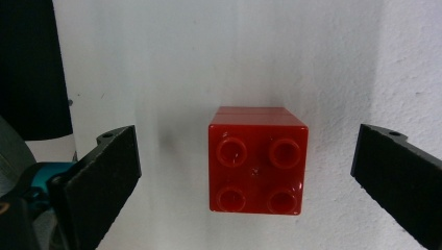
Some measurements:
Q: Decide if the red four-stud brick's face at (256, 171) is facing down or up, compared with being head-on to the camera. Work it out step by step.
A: Normal (right, down, forward): (-0.07, 0.16, -0.98)
Result: Down
